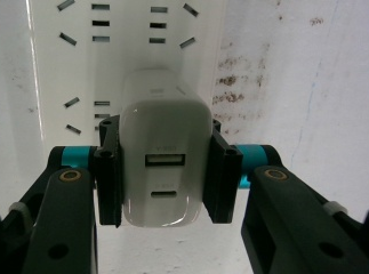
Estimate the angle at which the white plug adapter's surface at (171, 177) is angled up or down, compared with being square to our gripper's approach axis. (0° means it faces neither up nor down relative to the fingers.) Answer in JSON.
{"direction": "down", "degrees": 4}
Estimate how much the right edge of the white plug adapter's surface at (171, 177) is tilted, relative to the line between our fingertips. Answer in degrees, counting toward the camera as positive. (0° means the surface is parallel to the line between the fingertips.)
-5
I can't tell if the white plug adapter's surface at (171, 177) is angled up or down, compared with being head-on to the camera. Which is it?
down
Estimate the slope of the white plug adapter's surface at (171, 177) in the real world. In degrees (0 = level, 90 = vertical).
2 degrees
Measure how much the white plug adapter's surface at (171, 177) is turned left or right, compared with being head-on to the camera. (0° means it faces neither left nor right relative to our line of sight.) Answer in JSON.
{"direction": "right", "degrees": 15}
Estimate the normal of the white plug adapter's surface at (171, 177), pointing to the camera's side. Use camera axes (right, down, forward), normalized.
[0.27, 0.37, -0.89]
